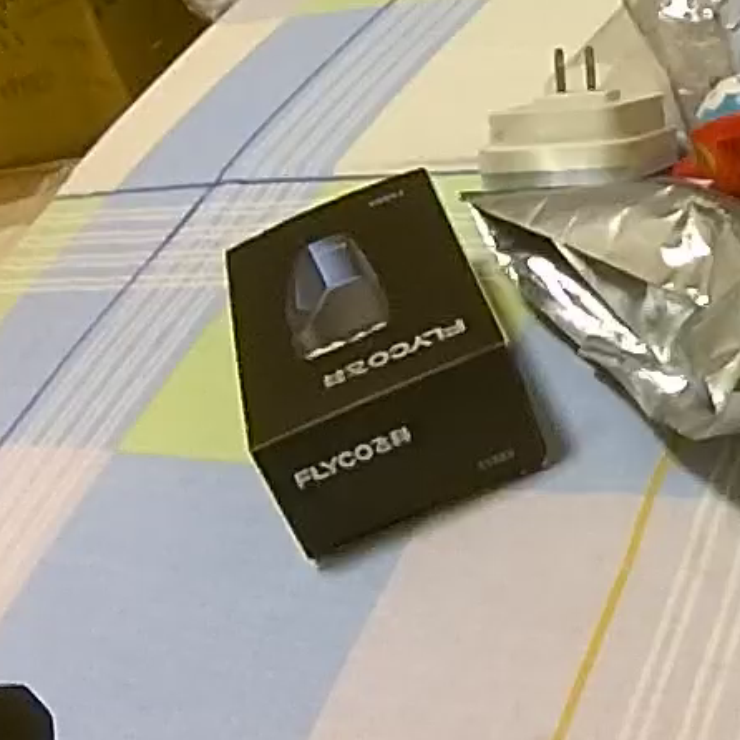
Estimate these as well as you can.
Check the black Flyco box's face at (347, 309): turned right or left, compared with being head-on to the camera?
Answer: left
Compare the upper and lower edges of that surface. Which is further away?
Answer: upper
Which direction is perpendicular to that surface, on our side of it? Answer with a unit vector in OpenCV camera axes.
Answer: [-0.35, -0.76, -0.54]
